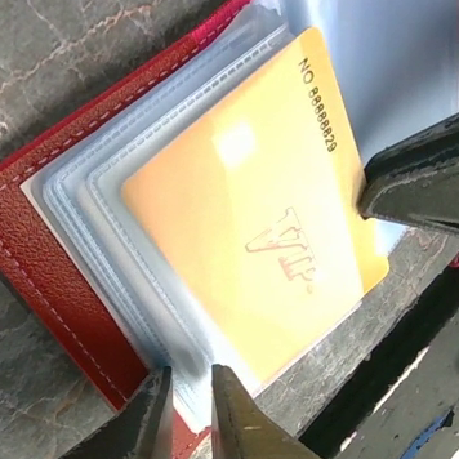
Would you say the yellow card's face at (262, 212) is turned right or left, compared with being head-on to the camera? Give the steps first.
Normal (right, down, forward): (0.57, 0.33, -0.75)
Result: right
